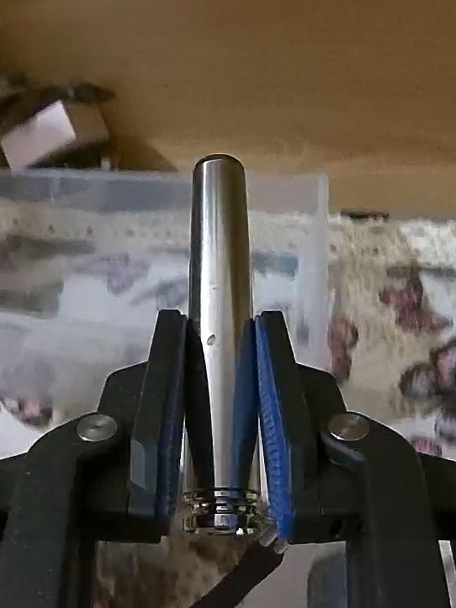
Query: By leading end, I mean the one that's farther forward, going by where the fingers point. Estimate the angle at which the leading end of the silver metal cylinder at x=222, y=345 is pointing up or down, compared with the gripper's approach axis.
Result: 31 degrees up
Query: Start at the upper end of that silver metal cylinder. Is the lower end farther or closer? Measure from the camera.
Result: Closer
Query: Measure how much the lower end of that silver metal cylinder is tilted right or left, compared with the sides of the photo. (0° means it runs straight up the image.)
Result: 0 degrees
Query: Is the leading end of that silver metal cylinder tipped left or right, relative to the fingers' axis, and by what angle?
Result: 0 degrees
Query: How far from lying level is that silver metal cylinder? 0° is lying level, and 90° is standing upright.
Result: 17 degrees
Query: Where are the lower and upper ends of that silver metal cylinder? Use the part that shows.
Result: x=222, y=533 and x=221, y=155
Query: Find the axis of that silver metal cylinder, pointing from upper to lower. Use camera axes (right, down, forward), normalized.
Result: x=0.01, y=0.84, z=-0.54
